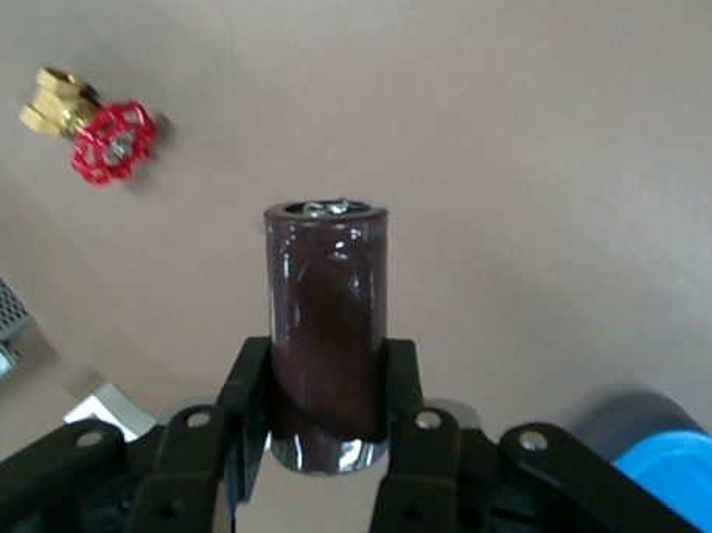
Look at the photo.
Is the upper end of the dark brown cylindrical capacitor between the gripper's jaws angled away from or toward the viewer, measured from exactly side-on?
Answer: toward
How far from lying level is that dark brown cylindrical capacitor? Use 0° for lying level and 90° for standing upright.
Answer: 5°
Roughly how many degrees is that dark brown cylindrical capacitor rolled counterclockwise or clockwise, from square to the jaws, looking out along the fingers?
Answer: CW by 3°
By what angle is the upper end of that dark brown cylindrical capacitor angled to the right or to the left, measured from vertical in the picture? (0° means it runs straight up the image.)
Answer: right by 2°
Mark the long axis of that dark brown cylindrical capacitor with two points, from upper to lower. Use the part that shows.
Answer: <334, 199> and <325, 474>
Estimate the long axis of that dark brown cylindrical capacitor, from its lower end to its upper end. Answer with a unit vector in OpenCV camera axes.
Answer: x=0.04, y=-0.98, z=-0.22
